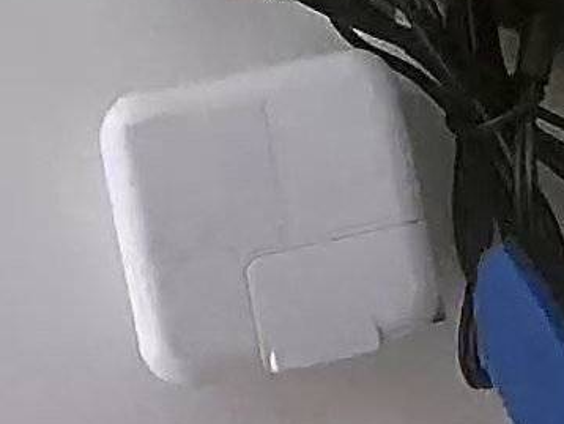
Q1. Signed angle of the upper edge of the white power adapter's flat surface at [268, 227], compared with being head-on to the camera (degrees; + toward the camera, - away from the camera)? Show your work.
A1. Normal (right, down, forward): [0.09, 0.03, -1.00]
Result: 3

